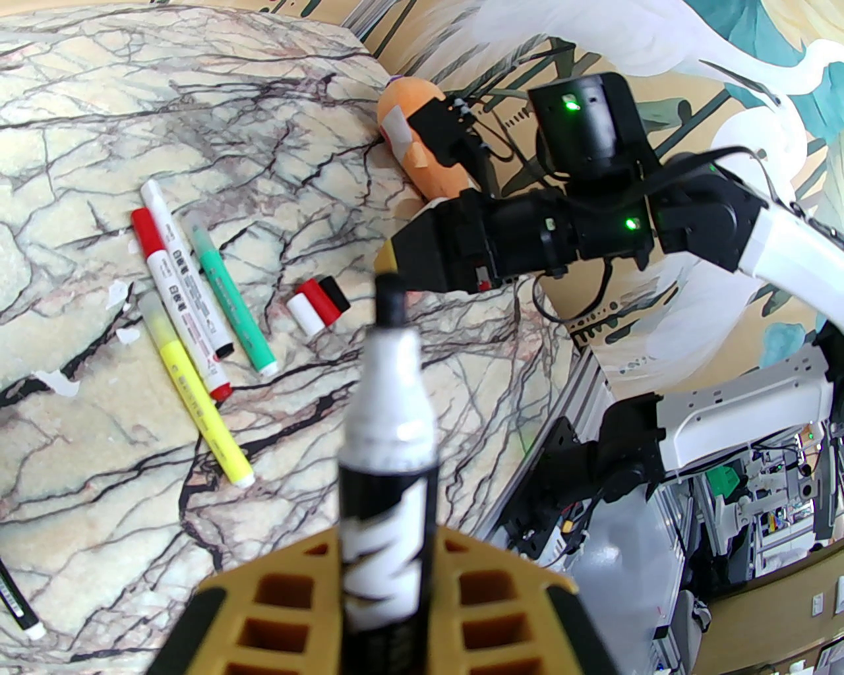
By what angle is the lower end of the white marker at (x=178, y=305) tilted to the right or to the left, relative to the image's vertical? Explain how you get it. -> Ends: lower (x=226, y=399); upper (x=137, y=209)
Result: To the right by 25°
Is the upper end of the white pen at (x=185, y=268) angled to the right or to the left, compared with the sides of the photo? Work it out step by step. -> Ends: upper (x=147, y=180); lower (x=229, y=354)
Result: To the left
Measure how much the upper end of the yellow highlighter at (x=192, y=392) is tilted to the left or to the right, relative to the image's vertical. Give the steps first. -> Ends: upper (x=145, y=294); lower (x=248, y=486)
Result: To the left by 28°
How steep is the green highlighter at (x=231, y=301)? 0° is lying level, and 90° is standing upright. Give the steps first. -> Ends: upper (x=193, y=225); lower (x=272, y=376)
Axis, lower to upper (right, down, forward): [-0.52, -0.85, -0.01]
Up: [0.67, -0.40, -0.63]
Result: 0°
